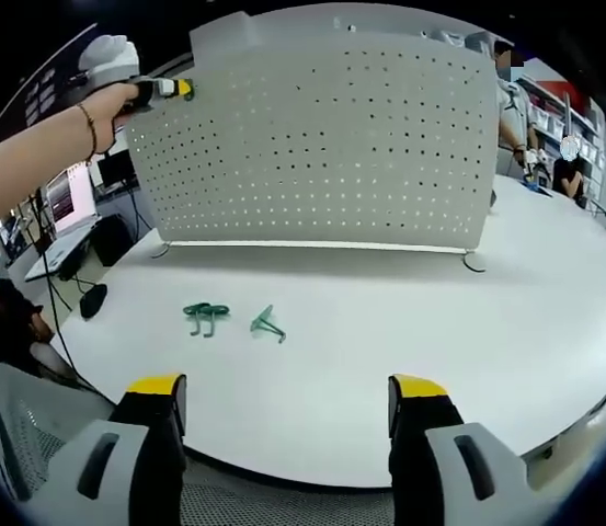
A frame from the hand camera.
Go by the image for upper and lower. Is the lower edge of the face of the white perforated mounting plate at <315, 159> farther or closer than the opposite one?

farther

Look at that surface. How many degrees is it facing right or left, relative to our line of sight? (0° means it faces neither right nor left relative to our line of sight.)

9° left

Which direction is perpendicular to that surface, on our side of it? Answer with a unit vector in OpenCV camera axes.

[-0.20, 0.60, -0.77]

